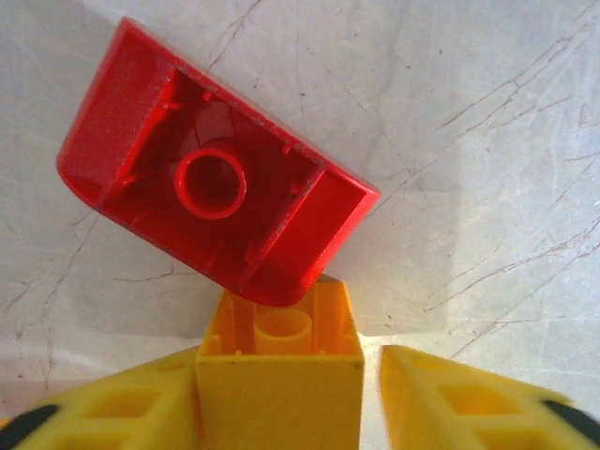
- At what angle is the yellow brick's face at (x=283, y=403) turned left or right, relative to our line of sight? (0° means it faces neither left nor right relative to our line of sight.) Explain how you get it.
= Normal (right, down, forward): (-0.06, 0.23, -0.97)
Result: left by 7°
